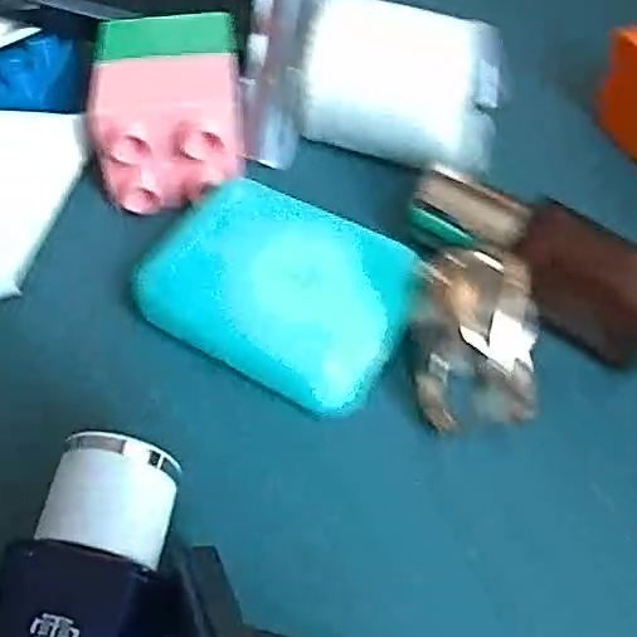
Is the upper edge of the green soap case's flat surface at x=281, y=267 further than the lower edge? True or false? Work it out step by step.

Normal (right, down, forward): (0.04, -0.56, -0.83)
Result: true

